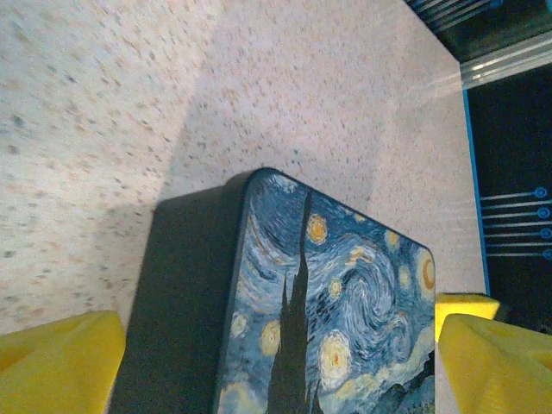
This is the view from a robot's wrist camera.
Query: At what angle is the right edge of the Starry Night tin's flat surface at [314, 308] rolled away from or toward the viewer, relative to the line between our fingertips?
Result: Away by 46 degrees.
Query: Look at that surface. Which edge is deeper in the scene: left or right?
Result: Right.
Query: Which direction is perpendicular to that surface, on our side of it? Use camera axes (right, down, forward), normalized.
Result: [0.71, -0.10, -0.70]
